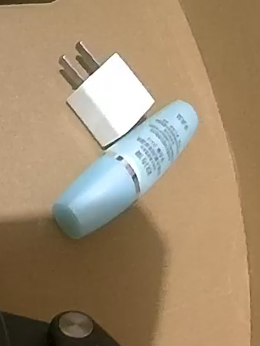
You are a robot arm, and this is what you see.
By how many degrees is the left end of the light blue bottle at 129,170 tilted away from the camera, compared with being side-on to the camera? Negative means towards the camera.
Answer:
-31
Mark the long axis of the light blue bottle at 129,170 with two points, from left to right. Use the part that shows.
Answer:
60,228 and 192,107
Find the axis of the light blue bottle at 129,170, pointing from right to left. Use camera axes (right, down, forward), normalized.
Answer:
(-0.66, 0.56, -0.50)
